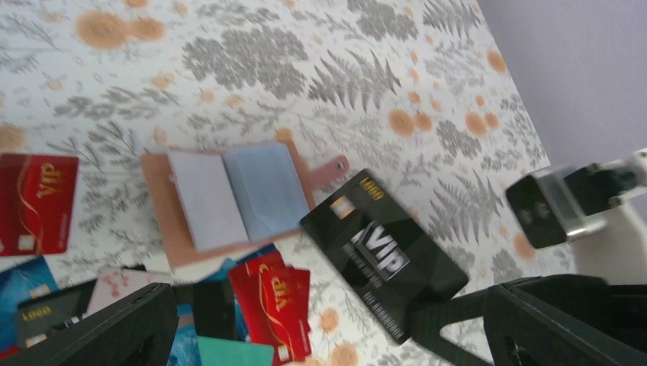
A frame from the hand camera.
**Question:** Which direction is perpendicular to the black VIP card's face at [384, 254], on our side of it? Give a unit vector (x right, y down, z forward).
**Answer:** [-0.11, -0.29, -0.95]

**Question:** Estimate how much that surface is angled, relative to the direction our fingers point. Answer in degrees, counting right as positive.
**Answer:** -6

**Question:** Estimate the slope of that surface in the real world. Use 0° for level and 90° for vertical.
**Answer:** 29 deg

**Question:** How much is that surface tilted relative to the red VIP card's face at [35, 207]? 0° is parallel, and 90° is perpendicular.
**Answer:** 29 deg

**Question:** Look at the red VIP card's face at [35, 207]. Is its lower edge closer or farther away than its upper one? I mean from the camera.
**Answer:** Closer

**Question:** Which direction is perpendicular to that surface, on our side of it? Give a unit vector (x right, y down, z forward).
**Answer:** [0.38, -0.33, -0.86]

